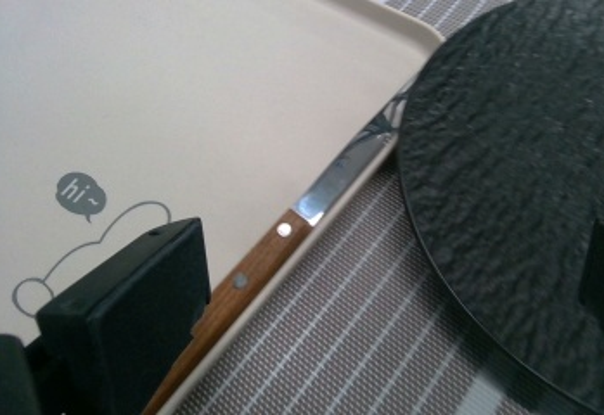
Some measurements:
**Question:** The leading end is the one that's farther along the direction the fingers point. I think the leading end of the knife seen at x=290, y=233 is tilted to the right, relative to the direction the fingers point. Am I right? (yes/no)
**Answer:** yes

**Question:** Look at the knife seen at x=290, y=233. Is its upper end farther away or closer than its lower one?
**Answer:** farther away

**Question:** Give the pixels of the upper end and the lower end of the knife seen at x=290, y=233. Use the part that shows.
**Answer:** x=416, y=87 and x=139, y=408

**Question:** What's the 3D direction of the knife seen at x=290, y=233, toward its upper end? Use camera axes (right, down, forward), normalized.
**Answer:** (0.63, -0.72, 0.28)

